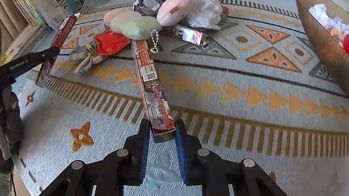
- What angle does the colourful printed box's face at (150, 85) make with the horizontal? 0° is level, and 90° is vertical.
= 6 degrees
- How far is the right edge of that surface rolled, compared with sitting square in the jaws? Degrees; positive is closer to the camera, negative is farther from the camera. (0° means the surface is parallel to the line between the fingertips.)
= 7
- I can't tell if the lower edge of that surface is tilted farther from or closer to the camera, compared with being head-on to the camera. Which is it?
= Closer
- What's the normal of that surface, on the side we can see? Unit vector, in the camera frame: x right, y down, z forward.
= x=-0.05, y=-0.52, z=-0.86
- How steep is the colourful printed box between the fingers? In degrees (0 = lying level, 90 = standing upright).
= 1 degree
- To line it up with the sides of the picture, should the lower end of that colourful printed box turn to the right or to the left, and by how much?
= Turn it left by 16 degrees
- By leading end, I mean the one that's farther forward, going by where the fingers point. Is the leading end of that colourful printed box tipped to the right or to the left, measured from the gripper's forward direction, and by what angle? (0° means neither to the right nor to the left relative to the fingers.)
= Left by 18 degrees
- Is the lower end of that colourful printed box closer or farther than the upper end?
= Closer
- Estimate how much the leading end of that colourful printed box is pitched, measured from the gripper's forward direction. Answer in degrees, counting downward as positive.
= -36
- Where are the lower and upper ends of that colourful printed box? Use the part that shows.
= (166, 141) and (137, 39)
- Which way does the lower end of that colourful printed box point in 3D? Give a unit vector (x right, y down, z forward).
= x=0.31, y=0.80, z=-0.51
